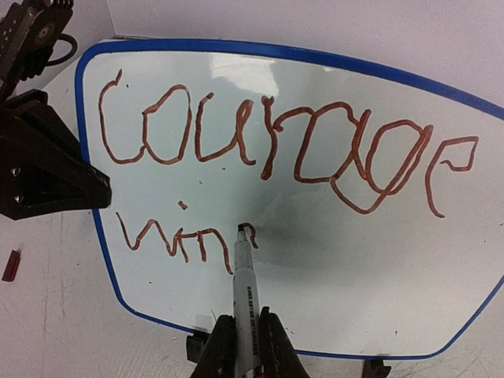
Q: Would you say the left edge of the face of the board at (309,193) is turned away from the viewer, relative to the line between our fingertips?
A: Yes.
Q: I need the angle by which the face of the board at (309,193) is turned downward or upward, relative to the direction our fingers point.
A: Down by 1 degree.
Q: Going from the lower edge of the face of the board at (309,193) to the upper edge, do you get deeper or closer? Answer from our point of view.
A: Closer.
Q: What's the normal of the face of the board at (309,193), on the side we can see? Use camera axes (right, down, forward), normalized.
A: x=-0.16, y=0.45, z=-0.88
